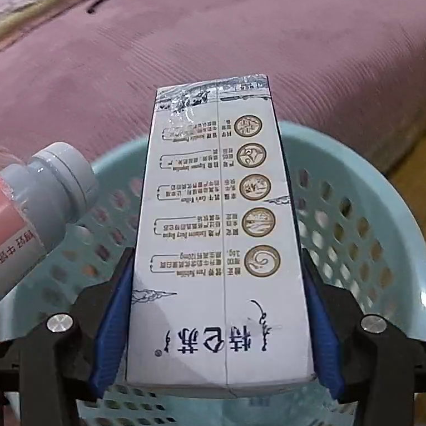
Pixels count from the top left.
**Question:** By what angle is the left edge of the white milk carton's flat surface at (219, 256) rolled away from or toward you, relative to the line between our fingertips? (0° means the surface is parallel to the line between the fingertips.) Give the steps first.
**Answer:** Normal (right, down, forward): (-0.19, -0.51, -0.84)
Line between the fingertips: (1.00, 0.00, -0.01)
Result: away by 10 deg

